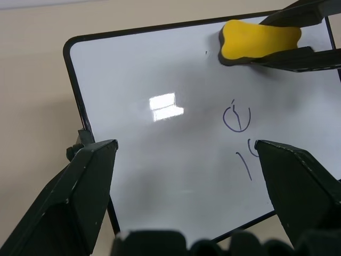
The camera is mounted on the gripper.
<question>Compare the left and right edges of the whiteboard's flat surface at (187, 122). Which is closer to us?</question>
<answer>Left.</answer>
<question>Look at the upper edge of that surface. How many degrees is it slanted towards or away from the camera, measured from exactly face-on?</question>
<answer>4° away.</answer>
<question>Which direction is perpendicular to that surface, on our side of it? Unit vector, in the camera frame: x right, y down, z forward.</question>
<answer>[0.30, -0.04, -0.95]</answer>
